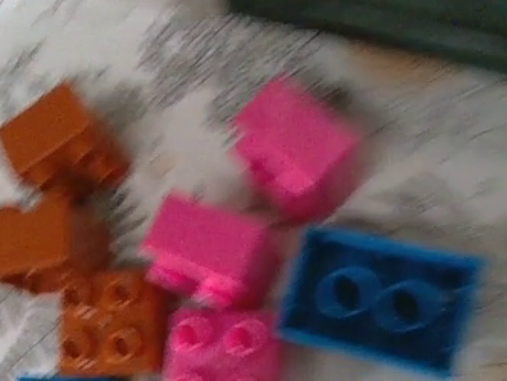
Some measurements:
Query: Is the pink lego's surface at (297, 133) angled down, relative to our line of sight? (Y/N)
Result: N
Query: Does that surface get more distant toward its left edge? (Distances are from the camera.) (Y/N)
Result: Y
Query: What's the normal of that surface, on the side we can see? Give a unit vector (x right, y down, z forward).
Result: x=-0.23, y=-0.35, z=-0.91
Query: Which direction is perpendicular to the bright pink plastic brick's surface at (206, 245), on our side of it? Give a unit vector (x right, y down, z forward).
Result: x=-0.23, y=-0.36, z=-0.90
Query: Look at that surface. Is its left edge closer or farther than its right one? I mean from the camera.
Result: farther
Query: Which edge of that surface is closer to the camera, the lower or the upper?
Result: lower
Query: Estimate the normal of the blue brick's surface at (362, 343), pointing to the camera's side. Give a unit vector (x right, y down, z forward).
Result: x=-0.27, y=-0.34, z=-0.90
